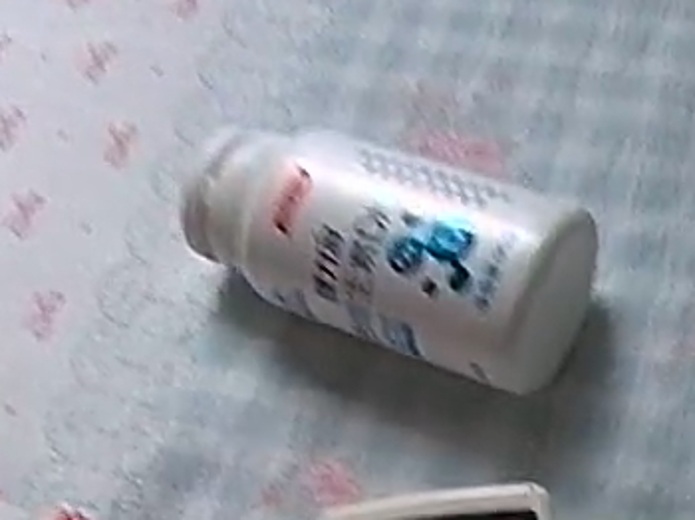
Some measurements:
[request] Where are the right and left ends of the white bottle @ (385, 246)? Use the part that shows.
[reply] (583, 317) and (187, 179)
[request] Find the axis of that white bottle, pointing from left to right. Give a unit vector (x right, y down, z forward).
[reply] [0.82, 0.30, -0.49]
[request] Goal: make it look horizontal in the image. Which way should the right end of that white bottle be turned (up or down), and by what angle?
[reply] turn it up by 19 degrees
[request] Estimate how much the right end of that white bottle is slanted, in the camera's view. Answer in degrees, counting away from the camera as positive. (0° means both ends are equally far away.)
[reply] -29
